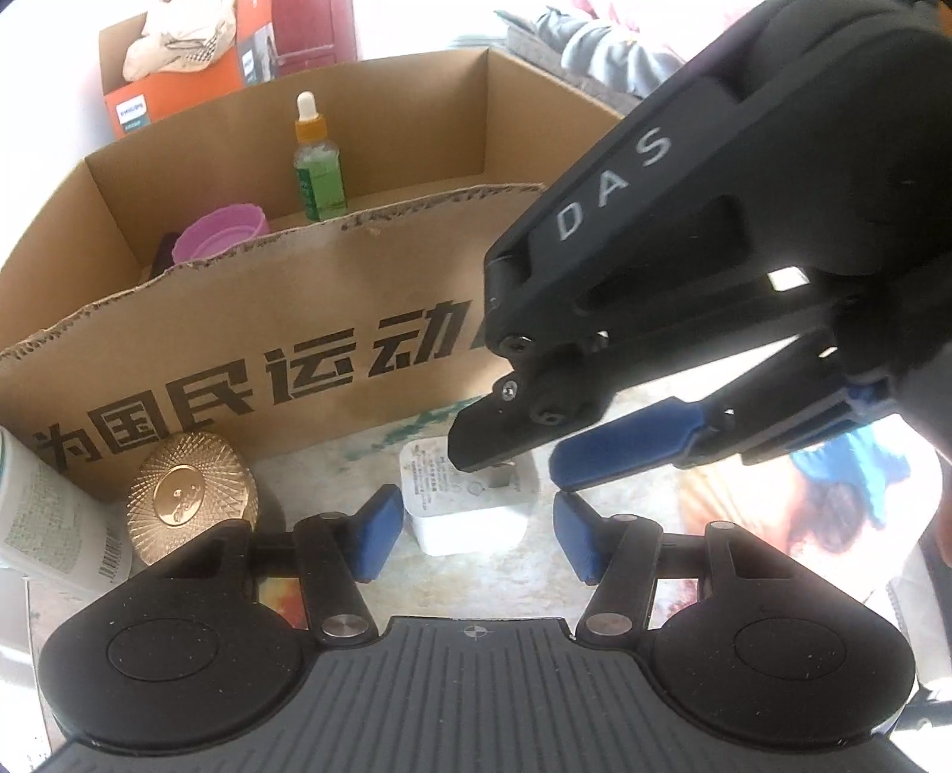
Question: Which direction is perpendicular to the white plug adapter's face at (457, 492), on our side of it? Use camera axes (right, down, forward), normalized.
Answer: [-0.05, -0.52, -0.85]

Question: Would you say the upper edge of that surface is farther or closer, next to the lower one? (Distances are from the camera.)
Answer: farther

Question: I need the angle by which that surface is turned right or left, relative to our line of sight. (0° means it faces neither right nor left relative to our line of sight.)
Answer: left by 5°

